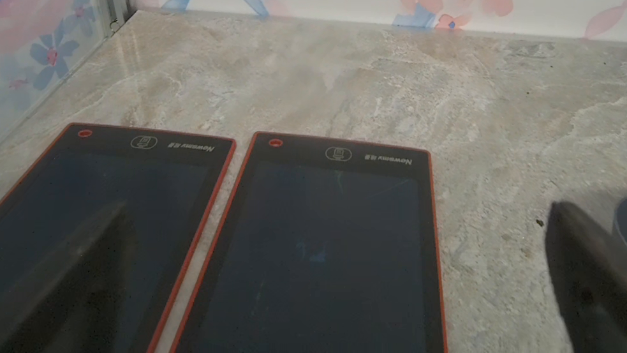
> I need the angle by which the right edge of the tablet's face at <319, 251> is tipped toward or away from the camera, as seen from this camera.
1 degree toward.
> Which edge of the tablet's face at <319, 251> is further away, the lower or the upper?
Upper.
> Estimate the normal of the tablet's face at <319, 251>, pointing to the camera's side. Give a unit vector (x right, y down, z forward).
(-0.03, -0.66, -0.75)
